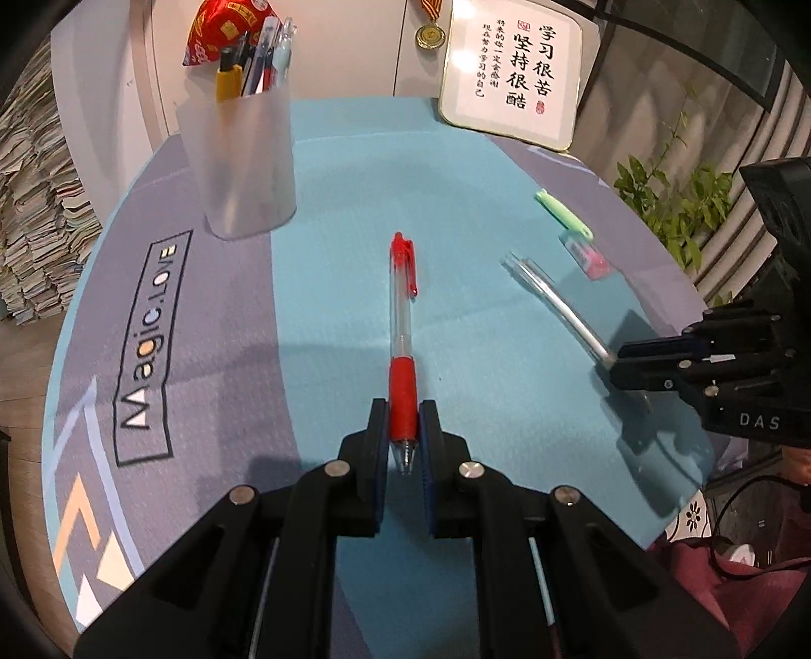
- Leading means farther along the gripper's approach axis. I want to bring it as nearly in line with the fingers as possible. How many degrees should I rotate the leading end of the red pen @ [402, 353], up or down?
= Turn it down by 35°.
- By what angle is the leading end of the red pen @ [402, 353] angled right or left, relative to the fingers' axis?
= Left by 1°.
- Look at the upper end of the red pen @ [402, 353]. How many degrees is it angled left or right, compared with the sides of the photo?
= 0°.
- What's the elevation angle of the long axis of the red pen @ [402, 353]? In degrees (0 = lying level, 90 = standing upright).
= 6°.
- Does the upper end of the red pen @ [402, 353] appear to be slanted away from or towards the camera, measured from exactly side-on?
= Away.
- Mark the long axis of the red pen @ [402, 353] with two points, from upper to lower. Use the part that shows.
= [401, 232] and [403, 474]
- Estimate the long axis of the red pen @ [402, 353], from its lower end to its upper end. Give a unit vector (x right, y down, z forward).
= x=-0.01, y=-0.77, z=0.64
